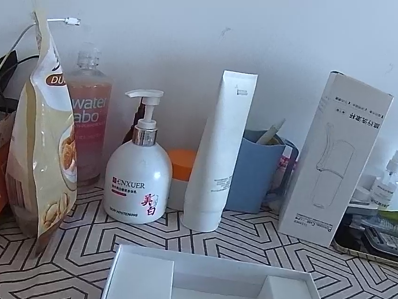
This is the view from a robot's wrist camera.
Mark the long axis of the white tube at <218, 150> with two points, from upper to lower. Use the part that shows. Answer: <244, 71> and <196, 231>
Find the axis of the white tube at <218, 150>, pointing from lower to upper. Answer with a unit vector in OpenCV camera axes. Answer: x=0.24, y=-0.94, z=-0.25
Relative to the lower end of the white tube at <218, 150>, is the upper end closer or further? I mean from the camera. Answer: Closer
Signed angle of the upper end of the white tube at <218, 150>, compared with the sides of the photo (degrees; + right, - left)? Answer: 16
